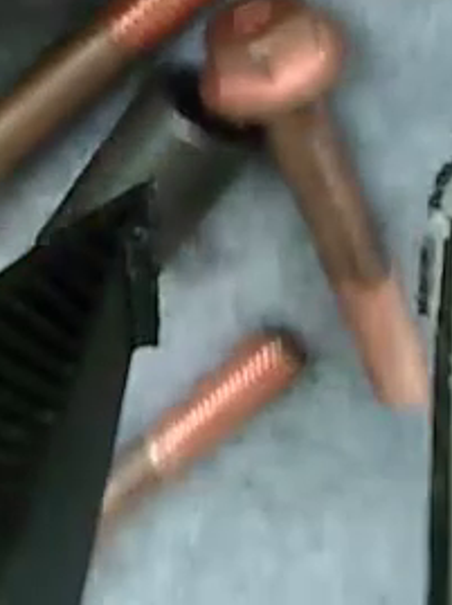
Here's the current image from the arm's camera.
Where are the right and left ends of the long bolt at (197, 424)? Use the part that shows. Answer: (298, 339) and (89, 515)
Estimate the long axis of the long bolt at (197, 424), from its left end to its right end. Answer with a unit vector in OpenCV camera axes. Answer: (0.70, -0.59, -0.40)
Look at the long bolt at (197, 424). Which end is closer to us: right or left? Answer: right
